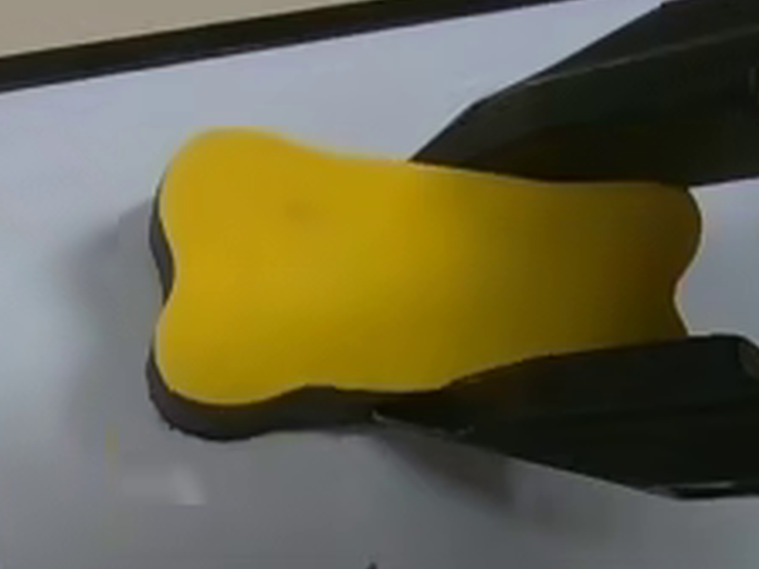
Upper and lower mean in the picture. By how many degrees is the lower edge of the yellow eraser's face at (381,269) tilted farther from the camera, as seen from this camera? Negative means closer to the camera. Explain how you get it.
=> Normal (right, down, forward): x=0.32, y=-0.23, z=-0.92
Result: -15
